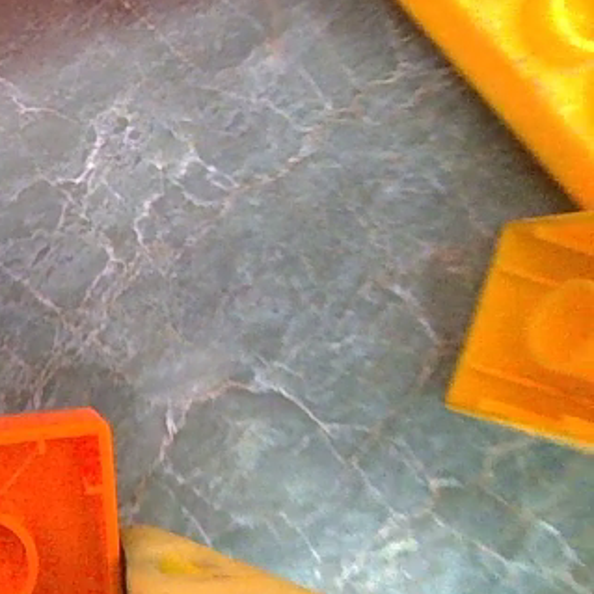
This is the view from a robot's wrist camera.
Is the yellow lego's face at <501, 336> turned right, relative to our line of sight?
no
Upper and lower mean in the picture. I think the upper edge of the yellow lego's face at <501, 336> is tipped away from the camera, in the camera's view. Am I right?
yes
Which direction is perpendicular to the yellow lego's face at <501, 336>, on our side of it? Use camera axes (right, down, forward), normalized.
(-0.74, -0.32, -0.59)
